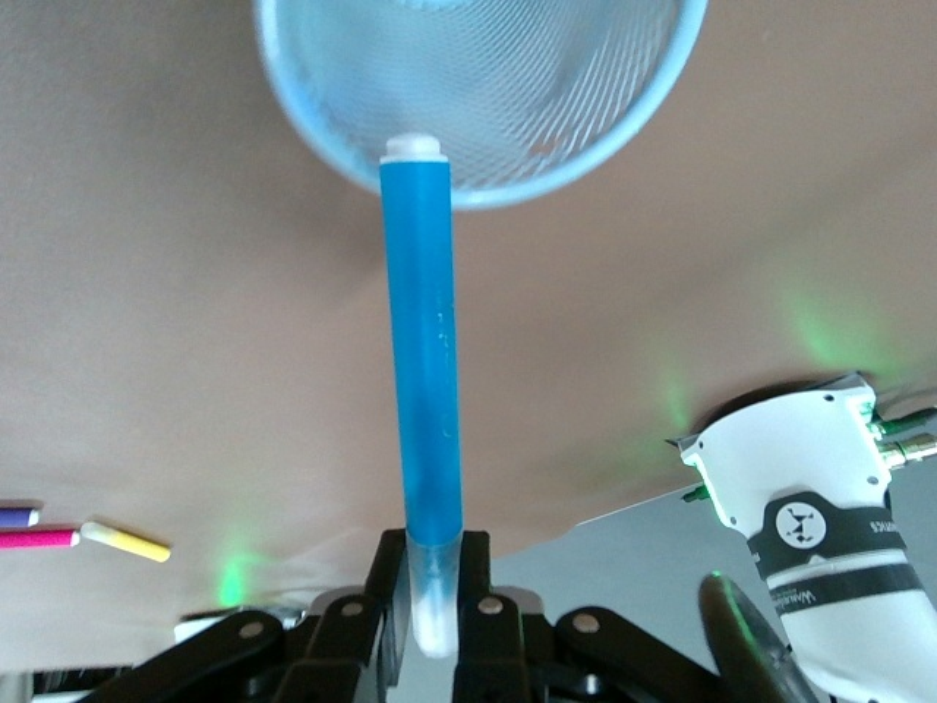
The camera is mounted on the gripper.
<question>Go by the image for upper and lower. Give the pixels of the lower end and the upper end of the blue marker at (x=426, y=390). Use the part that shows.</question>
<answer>(x=438, y=658) and (x=415, y=135)</answer>
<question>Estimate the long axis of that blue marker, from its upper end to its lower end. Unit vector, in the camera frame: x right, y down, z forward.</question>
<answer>(0.02, 0.95, 0.30)</answer>
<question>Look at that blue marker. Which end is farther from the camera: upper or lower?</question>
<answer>Lower</answer>
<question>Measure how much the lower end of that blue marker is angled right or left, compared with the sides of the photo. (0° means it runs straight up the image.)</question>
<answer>Right by 3°</answer>
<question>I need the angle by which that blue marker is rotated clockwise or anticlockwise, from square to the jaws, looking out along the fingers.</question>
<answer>0°</answer>
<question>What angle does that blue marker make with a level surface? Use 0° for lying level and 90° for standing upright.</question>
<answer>40°</answer>
